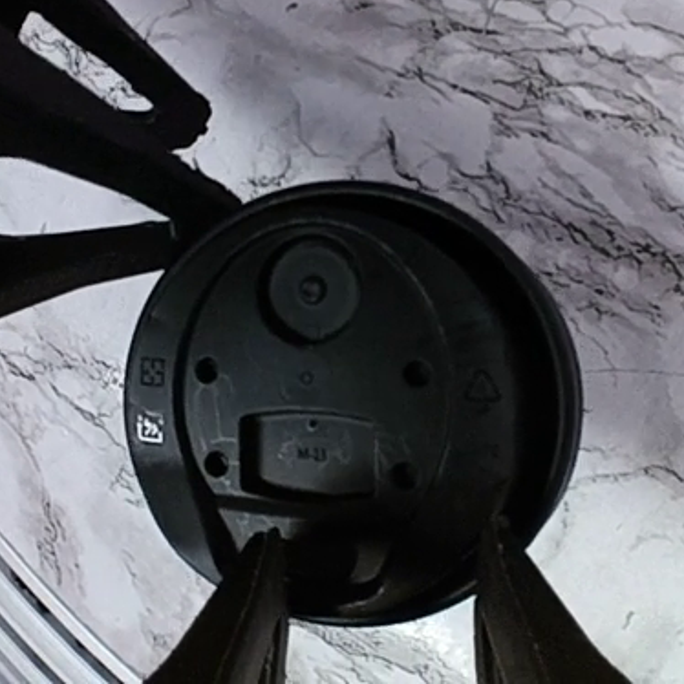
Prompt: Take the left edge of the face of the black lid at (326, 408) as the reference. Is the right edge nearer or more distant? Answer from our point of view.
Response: nearer

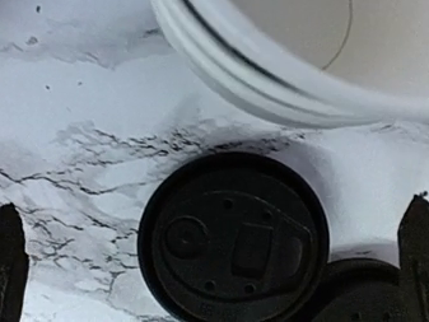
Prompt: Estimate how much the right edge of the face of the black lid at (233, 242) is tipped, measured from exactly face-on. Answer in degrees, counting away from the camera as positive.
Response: -1

